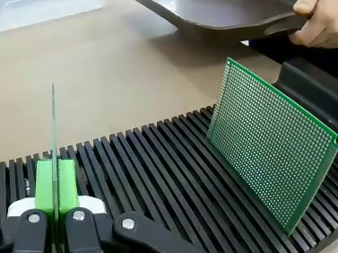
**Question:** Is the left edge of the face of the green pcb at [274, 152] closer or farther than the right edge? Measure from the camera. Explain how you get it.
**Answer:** Normal (right, down, forward): x=-0.87, y=0.07, z=-0.49
Result: Farther

